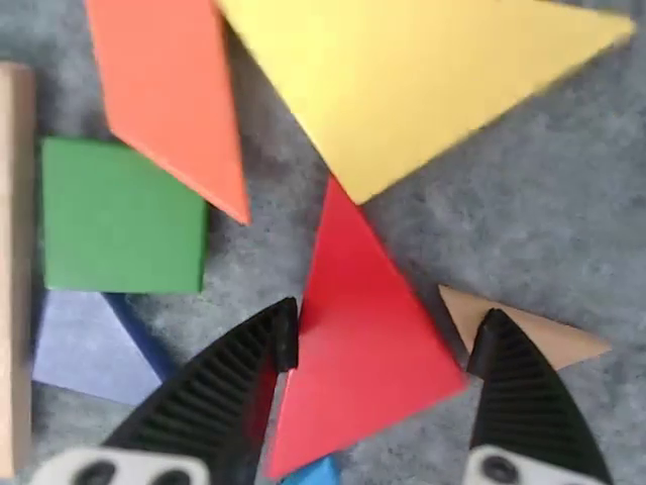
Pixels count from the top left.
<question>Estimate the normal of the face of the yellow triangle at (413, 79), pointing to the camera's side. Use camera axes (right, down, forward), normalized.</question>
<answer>x=-0.08, y=0.37, z=-0.92</answer>
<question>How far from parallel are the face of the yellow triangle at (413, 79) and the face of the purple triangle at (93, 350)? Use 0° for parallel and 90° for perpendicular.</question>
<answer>5°</answer>
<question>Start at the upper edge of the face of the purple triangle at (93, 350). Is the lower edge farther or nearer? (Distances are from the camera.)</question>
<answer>Farther</answer>
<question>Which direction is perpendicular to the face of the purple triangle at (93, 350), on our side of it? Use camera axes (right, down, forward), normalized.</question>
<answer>x=-0.02, y=0.32, z=-0.95</answer>
